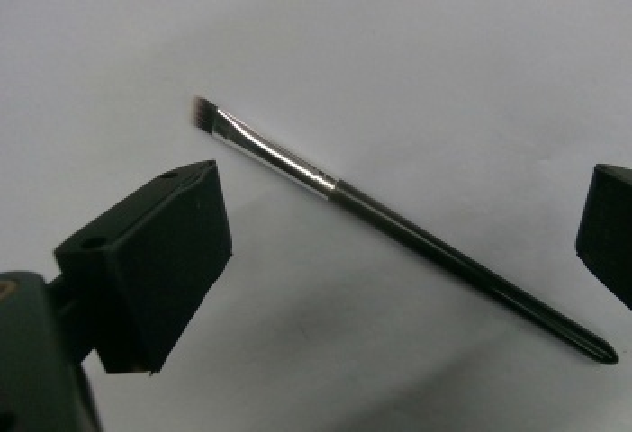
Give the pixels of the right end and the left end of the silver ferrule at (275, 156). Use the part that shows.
(332, 189) and (212, 119)
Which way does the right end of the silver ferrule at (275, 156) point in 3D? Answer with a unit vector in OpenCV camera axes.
(0.86, 0.50, -0.10)
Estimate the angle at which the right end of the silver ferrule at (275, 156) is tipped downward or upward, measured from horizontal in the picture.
downward by 30°
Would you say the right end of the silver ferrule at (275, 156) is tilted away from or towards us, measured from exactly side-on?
towards us
